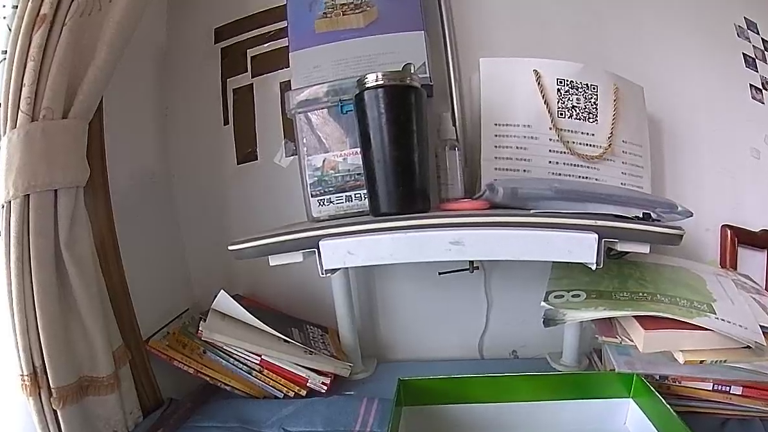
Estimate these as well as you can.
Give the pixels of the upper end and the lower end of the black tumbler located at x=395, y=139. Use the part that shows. x=386, y=65 and x=404, y=215
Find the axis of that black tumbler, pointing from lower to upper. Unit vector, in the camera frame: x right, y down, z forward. x=-0.12, y=-0.99, z=-0.08
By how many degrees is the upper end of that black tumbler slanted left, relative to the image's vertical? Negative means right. 7
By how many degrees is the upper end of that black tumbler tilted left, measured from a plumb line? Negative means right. 1
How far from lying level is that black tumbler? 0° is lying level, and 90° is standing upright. 88°.
